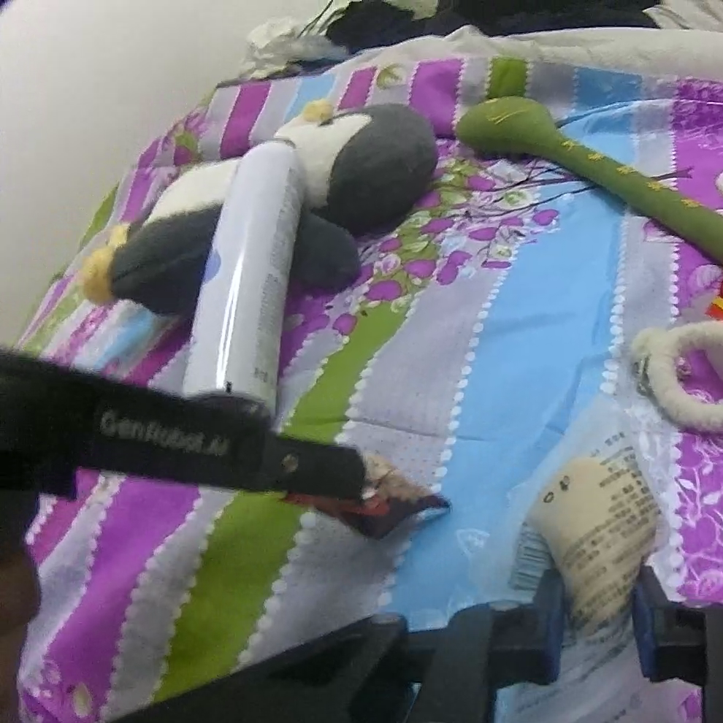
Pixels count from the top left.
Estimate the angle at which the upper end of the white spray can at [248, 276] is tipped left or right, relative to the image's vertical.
Right by 11 degrees.
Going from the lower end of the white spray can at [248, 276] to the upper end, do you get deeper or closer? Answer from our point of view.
Deeper.
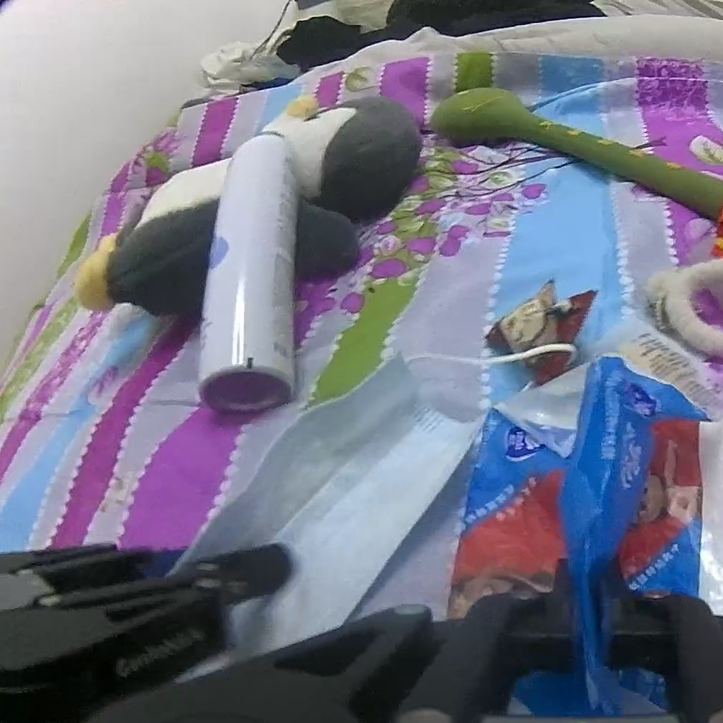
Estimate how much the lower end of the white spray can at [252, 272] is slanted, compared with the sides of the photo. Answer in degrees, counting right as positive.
-3
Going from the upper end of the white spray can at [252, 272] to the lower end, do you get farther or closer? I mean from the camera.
Closer.
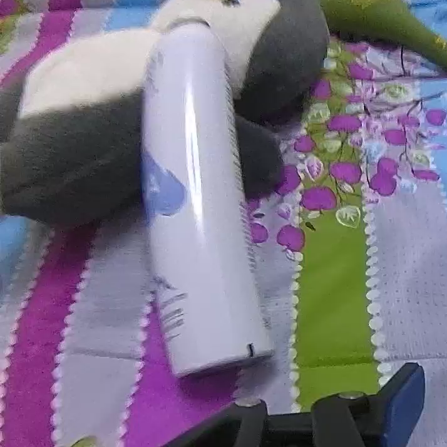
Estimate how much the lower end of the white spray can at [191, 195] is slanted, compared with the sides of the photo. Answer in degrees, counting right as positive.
5
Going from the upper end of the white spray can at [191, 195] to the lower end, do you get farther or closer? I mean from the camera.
Closer.
